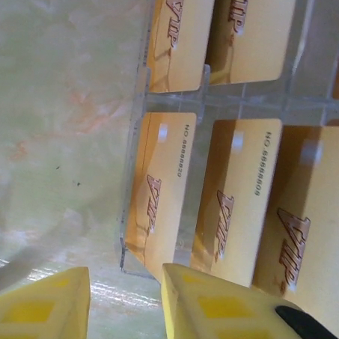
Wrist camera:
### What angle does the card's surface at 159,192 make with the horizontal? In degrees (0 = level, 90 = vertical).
66°.

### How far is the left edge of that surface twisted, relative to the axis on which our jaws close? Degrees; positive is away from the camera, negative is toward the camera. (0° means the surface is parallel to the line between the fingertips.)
66

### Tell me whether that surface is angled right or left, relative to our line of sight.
Left.

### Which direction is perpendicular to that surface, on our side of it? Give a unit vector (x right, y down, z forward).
x=-0.84, y=-0.07, z=-0.53

